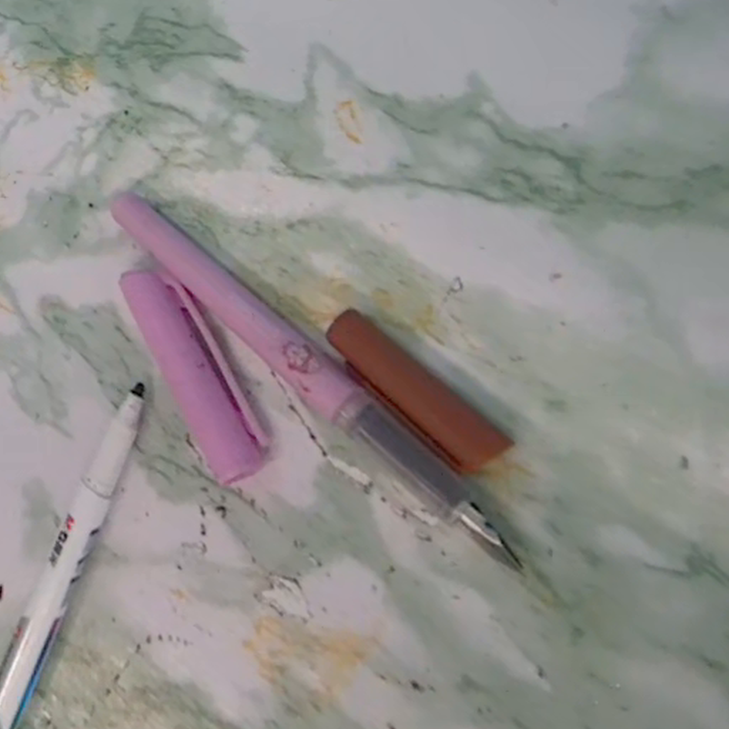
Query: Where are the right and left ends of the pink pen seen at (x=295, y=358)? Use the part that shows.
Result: (x=526, y=563) and (x=114, y=197)
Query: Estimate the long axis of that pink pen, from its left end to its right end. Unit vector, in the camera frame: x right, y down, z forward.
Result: [0.74, 0.64, -0.20]
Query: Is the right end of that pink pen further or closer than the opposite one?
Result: closer
